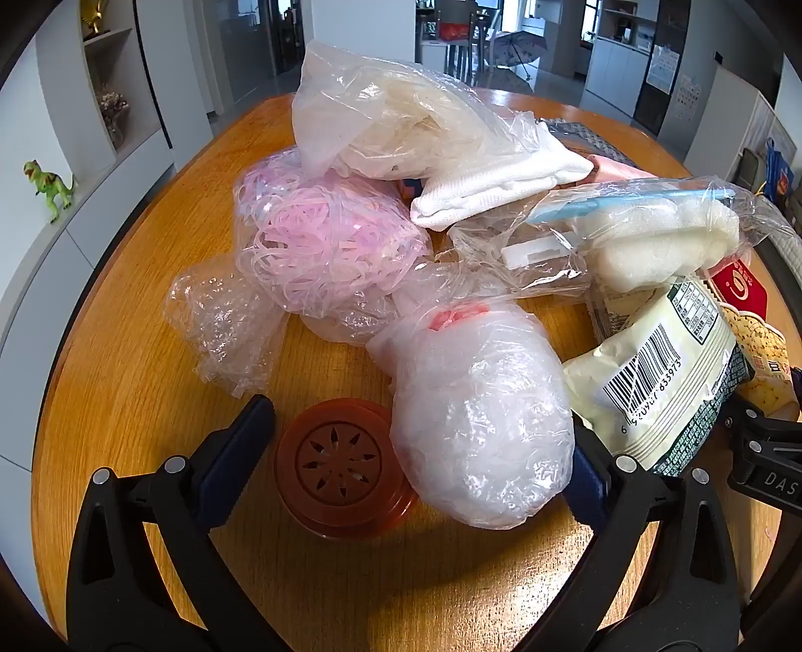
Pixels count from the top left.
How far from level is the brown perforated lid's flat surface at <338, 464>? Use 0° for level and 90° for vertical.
3°
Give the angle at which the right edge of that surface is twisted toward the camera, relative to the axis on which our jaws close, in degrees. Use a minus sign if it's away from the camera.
2
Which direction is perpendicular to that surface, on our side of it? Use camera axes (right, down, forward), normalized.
x=-0.03, y=-0.52, z=-0.85
